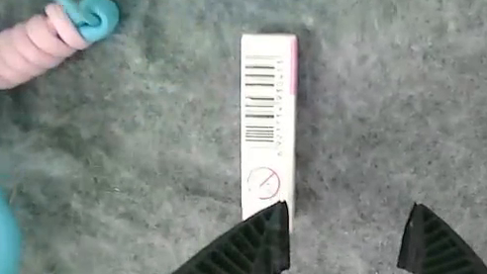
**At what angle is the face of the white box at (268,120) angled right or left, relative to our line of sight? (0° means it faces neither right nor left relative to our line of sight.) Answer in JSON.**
{"direction": "left", "degrees": 8}

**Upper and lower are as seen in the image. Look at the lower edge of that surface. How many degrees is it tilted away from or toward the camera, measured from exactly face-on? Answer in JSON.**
{"direction": "away", "degrees": 6}

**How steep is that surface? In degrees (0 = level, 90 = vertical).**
2 degrees

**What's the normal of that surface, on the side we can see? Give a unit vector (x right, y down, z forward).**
(-0.18, 0.14, -0.97)

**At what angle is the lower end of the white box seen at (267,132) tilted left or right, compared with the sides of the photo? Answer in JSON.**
{"direction": "left", "degrees": 2}

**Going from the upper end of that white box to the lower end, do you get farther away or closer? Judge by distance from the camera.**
Farther away

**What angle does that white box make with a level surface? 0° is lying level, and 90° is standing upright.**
1 degree

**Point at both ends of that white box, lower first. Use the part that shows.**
(263,231) and (271,33)

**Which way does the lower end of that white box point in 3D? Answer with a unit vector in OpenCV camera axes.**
(-0.03, 0.99, 0.15)

